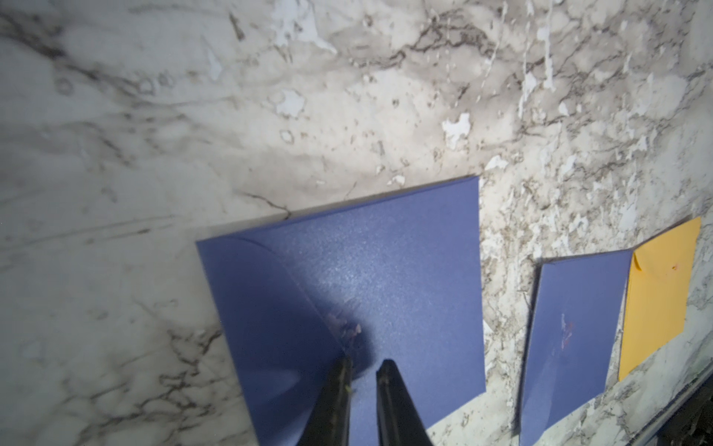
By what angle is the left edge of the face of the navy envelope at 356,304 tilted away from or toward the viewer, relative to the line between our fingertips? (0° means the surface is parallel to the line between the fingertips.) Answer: toward the viewer by 24 degrees
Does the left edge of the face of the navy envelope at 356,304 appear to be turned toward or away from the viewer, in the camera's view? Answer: toward the viewer
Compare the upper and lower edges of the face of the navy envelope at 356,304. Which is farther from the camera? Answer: the lower edge
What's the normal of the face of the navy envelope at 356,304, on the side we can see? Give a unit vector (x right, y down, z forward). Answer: [0.40, 0.12, -0.91]
